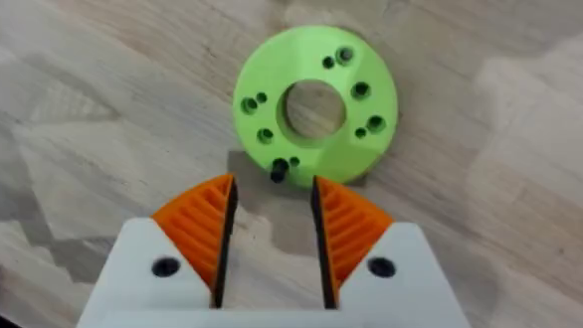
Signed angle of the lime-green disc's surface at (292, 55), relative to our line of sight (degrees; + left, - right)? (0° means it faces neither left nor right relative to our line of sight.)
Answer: 8
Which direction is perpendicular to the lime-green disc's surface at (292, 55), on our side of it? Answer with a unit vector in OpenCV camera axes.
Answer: [-0.15, 0.35, -0.92]
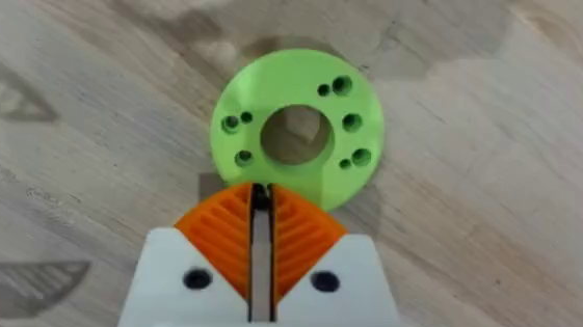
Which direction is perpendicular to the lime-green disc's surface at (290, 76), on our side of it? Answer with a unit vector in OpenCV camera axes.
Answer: [0.10, 0.31, -0.95]
